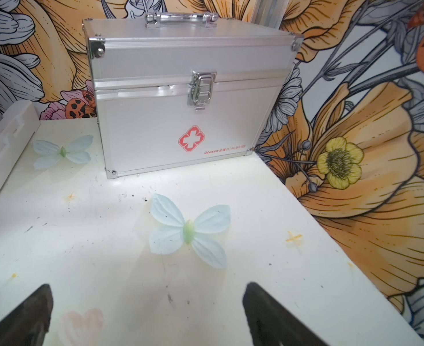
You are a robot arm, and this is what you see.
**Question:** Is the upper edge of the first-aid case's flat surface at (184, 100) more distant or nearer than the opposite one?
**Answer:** nearer

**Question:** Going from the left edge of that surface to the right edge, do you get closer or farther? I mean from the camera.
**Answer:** farther

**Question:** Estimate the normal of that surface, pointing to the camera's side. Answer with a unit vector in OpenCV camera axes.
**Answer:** x=0.47, y=0.64, z=-0.61

